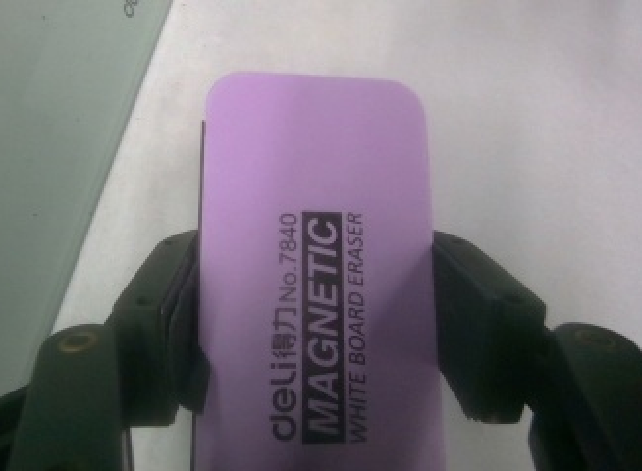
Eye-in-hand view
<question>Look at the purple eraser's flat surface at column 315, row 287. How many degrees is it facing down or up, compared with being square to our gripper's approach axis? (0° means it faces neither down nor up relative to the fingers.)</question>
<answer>28° up.</answer>
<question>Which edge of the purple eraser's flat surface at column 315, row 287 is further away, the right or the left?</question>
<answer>Right.</answer>
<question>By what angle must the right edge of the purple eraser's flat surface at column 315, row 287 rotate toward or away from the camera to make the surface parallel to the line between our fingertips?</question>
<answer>Turn it 7° toward the camera.</answer>
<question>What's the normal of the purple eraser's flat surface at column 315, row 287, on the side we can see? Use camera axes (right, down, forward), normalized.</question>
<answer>(0.23, -0.18, -0.96)</answer>
